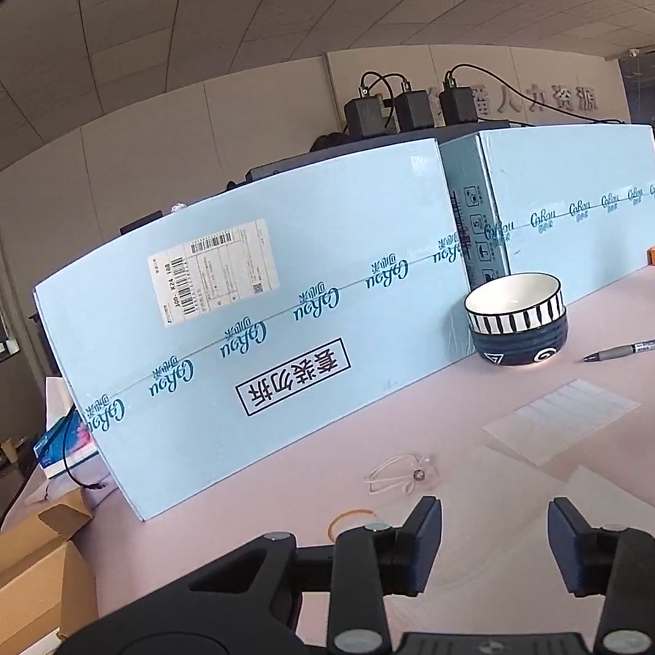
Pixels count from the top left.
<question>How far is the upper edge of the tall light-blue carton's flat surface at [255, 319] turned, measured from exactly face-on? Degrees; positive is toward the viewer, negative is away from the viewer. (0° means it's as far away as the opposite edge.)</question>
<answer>6</answer>
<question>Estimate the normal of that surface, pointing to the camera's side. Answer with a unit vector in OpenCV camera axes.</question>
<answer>[0.28, 0.13, -0.95]</answer>
